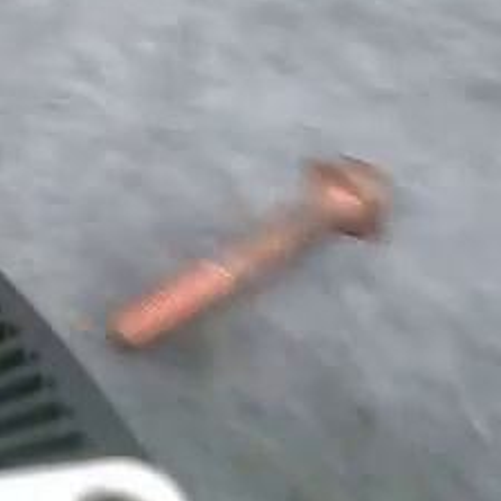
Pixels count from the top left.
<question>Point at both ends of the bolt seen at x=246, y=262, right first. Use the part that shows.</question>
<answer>x=386, y=177 and x=114, y=341</answer>
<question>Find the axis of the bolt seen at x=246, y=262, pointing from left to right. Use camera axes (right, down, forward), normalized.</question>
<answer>(0.77, -0.52, 0.38)</answer>
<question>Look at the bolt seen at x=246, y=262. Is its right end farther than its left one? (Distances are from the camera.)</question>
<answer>yes</answer>
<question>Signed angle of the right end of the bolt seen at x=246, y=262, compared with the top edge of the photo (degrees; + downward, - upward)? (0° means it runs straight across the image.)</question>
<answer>-31</answer>
